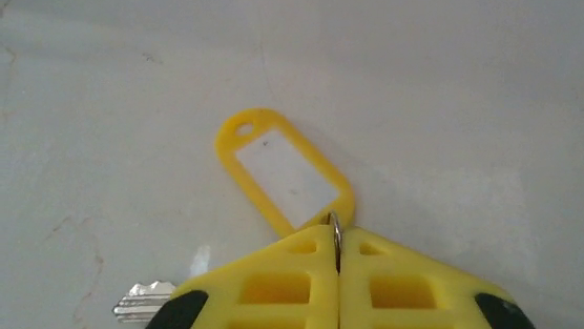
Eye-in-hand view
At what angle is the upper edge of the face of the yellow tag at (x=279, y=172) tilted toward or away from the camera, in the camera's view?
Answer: Away by 27 degrees
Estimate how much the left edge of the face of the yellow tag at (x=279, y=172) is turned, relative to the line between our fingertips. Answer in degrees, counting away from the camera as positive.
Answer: 6
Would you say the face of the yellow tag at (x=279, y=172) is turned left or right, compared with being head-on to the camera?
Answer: Left
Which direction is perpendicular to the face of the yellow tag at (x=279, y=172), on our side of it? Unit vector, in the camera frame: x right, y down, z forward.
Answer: [-0.19, -0.47, -0.86]
